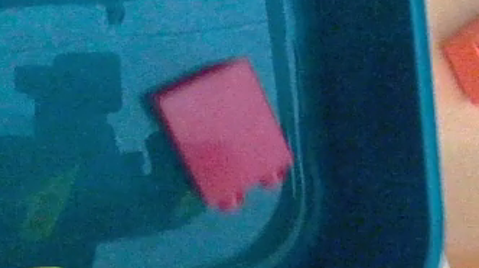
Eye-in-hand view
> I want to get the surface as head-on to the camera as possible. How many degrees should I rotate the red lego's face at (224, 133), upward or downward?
turn it up by 6°
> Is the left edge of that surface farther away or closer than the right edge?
closer
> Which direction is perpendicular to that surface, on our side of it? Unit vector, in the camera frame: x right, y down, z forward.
[0.25, 0.10, -0.96]
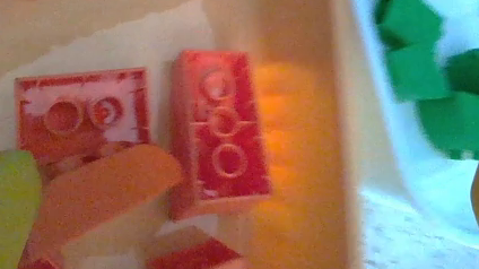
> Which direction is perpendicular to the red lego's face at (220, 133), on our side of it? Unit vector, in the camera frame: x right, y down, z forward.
[0.34, -0.22, -0.91]
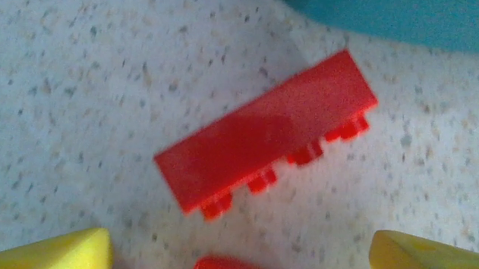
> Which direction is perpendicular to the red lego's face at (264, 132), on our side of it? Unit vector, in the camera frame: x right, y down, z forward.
[-0.01, -0.10, -0.99]
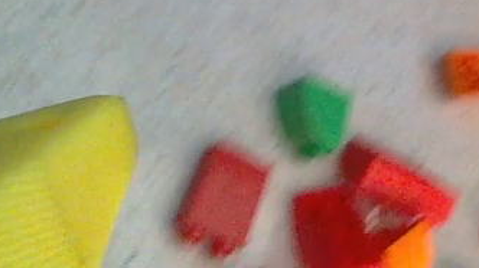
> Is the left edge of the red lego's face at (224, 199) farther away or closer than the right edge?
closer
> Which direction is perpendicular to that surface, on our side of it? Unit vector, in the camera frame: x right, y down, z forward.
[0.44, -0.16, -0.88]
